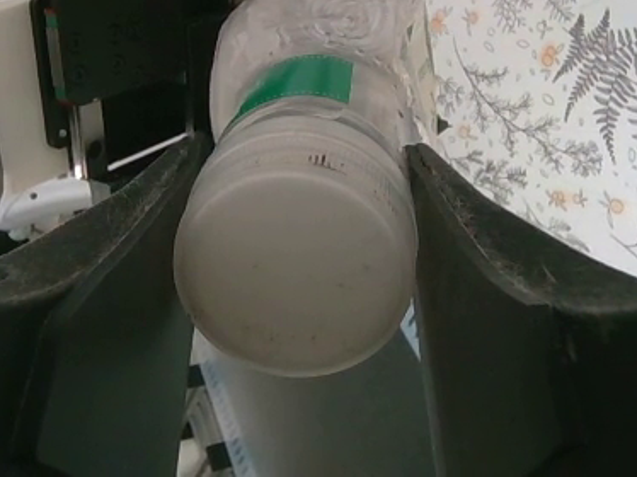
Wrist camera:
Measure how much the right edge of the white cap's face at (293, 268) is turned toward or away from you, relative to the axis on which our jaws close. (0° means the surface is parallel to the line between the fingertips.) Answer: Toward by 8 deg
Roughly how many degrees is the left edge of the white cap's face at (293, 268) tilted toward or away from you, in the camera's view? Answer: Away by 11 deg
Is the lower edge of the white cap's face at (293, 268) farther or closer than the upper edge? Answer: Farther
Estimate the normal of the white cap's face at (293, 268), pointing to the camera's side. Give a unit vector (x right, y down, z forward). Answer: x=-0.13, y=0.44, z=-0.89
